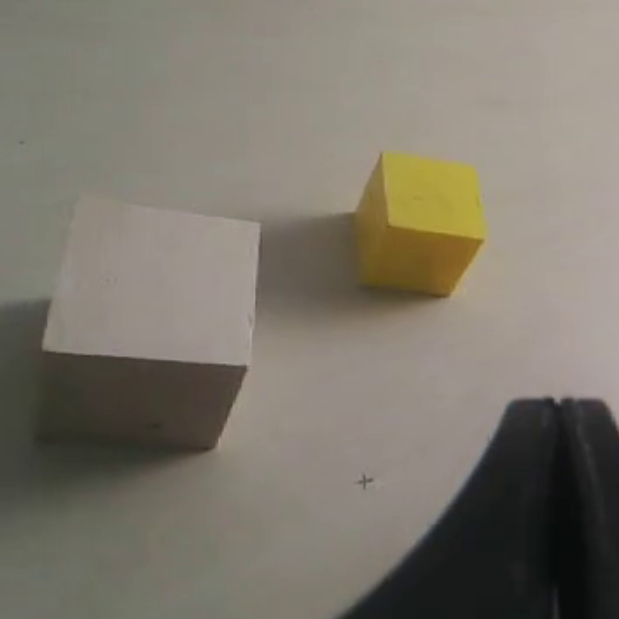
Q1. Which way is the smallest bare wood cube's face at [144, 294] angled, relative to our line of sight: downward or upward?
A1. up

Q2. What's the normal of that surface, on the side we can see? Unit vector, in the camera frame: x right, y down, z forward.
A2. x=0.23, y=-0.57, z=-0.79

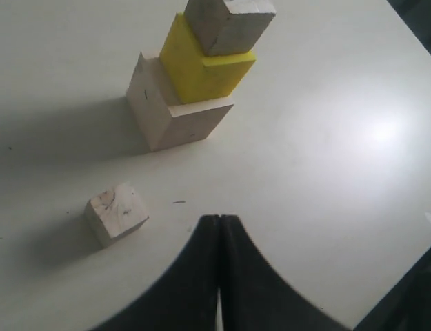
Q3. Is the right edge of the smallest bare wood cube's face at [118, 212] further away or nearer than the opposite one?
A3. further away

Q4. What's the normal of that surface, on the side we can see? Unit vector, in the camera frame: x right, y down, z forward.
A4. x=0.43, y=-0.41, z=-0.80

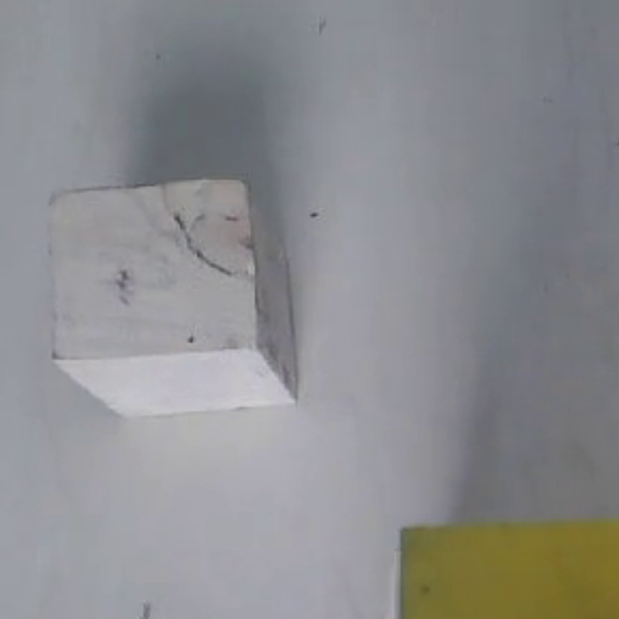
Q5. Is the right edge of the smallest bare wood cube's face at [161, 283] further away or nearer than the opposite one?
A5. nearer

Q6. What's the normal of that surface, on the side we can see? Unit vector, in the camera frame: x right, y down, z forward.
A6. x=-0.18, y=-0.39, z=-0.90

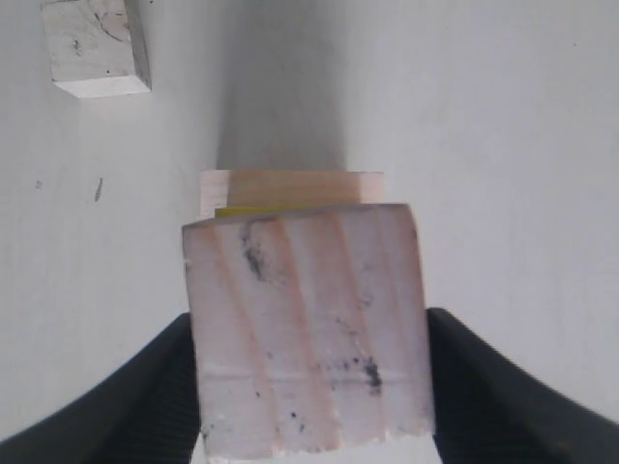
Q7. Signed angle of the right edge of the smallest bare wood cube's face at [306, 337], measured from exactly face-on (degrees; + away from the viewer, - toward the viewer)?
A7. 6

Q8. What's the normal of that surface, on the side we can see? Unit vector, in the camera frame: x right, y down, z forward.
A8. x=0.10, y=0.04, z=-0.99

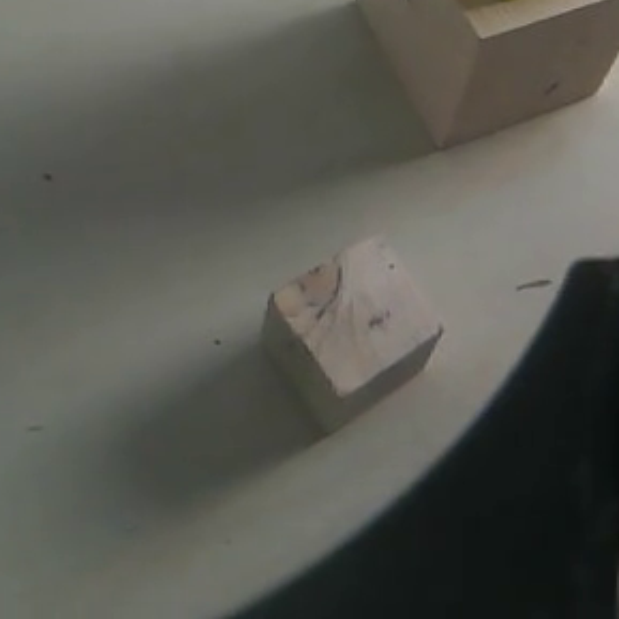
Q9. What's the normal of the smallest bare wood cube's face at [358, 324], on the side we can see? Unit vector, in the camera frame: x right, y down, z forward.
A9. x=0.08, y=-0.37, z=-0.92

